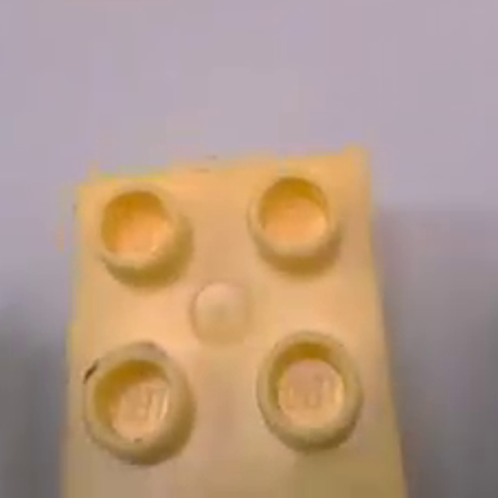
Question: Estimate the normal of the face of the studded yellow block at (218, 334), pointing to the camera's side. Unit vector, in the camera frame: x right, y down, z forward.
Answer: [-0.01, -0.23, -0.97]

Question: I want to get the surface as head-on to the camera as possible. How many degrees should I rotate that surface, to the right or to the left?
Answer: turn it right by 3°

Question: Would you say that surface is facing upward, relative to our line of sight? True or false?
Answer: true

